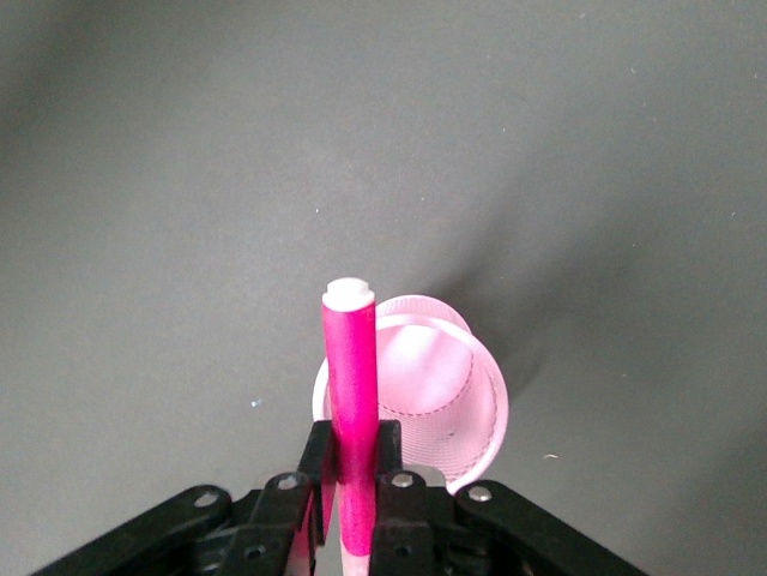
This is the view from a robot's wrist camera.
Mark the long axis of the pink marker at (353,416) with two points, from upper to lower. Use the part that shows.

(347,278) and (361,575)

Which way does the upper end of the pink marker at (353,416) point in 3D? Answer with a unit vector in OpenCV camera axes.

x=-0.02, y=-0.94, z=-0.34

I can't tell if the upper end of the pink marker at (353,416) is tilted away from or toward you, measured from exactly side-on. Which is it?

toward

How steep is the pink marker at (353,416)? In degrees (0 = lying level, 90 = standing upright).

14°

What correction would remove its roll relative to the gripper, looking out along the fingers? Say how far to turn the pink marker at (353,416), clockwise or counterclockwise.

0°

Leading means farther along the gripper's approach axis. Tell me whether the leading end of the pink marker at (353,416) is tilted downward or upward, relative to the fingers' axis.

down

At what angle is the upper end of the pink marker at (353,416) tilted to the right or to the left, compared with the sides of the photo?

3° left

